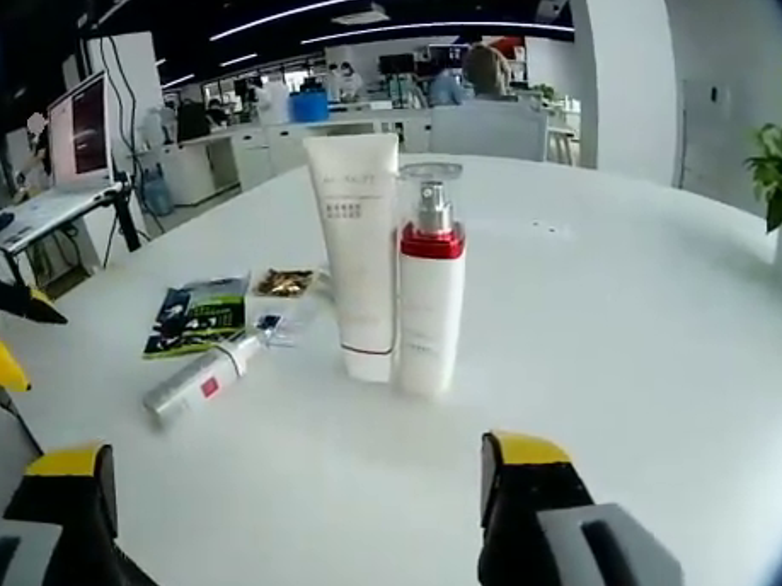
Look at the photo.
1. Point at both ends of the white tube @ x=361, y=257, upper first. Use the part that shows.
x=347, y=133 and x=370, y=382
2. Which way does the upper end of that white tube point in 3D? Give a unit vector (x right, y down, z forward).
(-0.04, -0.88, -0.48)
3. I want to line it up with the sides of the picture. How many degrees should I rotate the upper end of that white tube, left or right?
turn it right by 5°
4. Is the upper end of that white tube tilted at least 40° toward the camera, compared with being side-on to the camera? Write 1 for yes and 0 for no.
0
